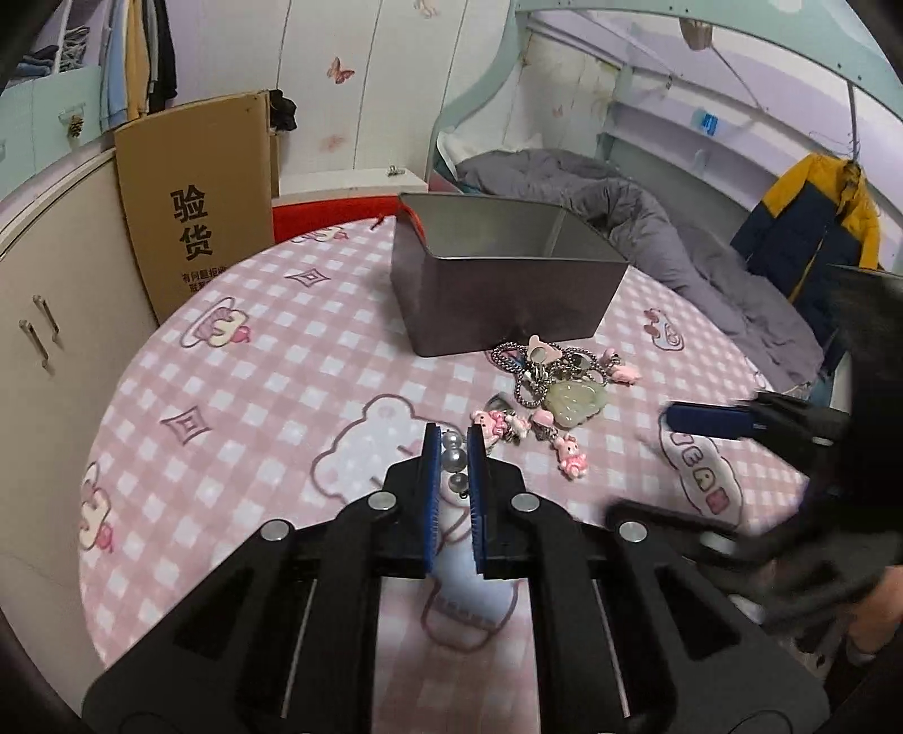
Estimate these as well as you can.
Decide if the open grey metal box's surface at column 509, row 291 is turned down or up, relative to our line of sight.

down

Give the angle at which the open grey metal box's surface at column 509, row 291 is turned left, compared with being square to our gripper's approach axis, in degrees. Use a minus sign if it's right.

-21

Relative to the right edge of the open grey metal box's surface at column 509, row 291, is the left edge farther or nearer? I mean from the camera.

nearer

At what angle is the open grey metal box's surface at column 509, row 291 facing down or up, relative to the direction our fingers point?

down by 32 degrees

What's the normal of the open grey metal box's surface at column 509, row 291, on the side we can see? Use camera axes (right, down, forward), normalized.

(0.30, 0.73, -0.61)

